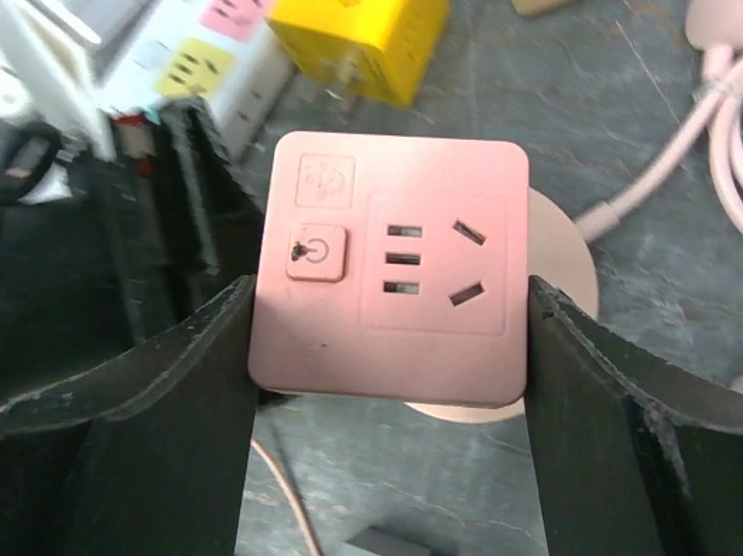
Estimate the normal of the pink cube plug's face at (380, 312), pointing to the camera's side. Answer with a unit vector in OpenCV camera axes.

[-0.09, -0.13, -0.99]

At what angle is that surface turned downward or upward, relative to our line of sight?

4 degrees upward

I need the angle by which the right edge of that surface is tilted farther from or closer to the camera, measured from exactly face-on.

4 degrees closer to the camera

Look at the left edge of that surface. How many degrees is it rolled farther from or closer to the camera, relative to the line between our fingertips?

3 degrees farther from the camera

